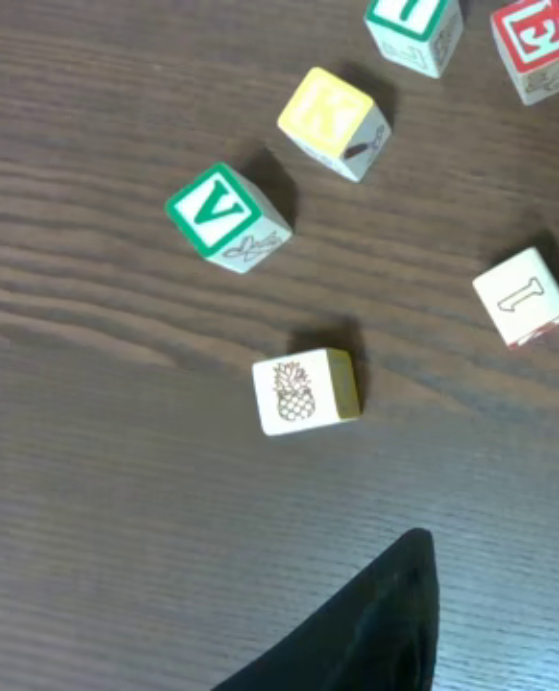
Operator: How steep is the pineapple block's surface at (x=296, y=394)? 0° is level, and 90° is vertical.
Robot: 1 degree
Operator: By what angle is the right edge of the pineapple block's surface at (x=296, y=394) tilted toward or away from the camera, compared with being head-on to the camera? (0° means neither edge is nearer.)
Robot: 22 degrees toward
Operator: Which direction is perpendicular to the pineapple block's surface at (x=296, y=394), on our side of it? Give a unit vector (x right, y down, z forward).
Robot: x=-0.40, y=-0.07, z=-0.91
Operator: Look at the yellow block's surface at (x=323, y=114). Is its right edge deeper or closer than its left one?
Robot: closer
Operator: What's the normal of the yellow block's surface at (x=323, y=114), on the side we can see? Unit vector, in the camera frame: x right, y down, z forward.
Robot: x=-0.42, y=-0.05, z=-0.90
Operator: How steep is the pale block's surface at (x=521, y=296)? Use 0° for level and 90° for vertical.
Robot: 2 degrees
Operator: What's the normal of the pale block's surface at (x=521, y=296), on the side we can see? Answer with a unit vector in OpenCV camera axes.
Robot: x=-0.43, y=-0.07, z=-0.90
